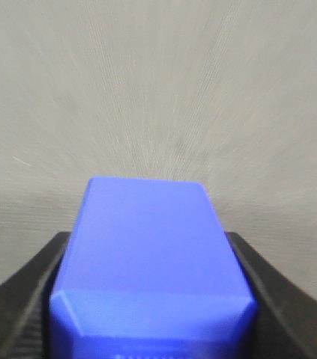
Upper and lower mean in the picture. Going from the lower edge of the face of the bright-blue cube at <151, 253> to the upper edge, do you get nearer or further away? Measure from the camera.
Further away
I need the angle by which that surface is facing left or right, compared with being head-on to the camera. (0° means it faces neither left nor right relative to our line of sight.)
Right by 9°
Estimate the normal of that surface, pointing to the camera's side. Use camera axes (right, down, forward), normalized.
(0.09, -0.93, -0.37)
